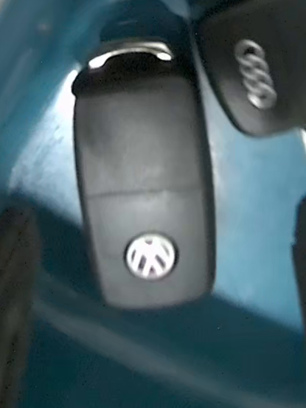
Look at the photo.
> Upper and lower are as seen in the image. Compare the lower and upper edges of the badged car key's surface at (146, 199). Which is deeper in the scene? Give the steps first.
Normal (right, down, forward): (0.06, 0.61, -0.79)
Result: lower
